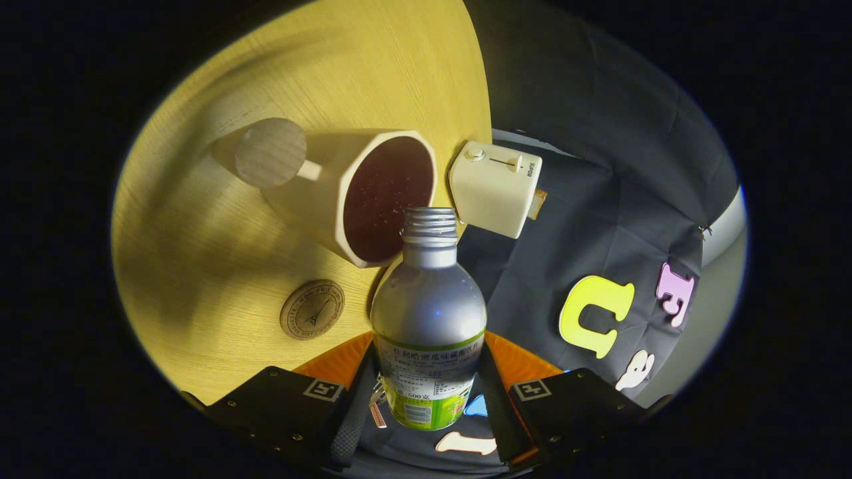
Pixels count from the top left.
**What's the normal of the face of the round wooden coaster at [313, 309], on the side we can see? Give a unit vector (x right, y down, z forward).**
x=0.85, y=0.28, z=-0.44

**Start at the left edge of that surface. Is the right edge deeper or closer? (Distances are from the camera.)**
Deeper

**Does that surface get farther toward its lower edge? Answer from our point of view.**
Yes

